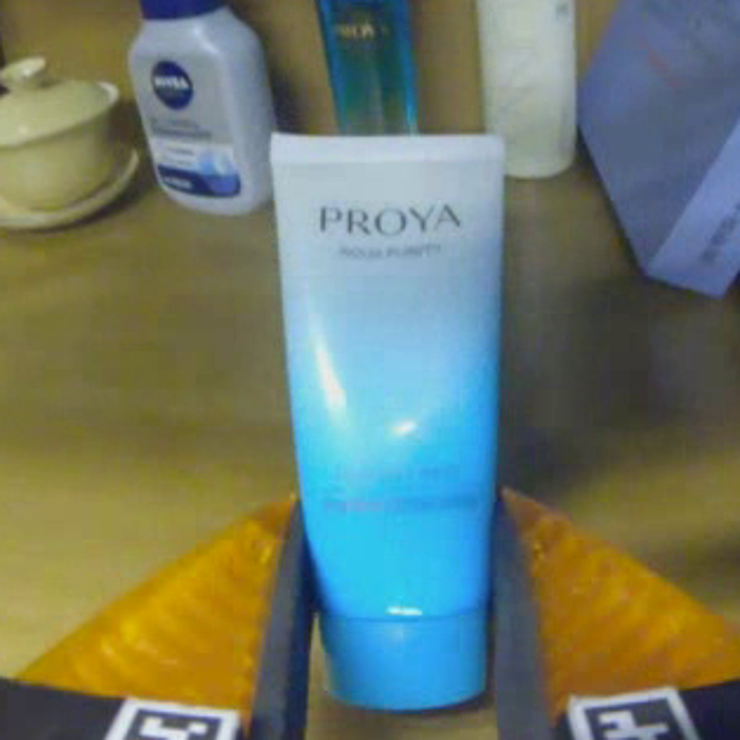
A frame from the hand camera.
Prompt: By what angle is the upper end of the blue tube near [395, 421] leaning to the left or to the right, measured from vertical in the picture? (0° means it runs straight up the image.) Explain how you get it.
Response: Ends: upper [378, 131]; lower [415, 708]
Result: 4° to the left

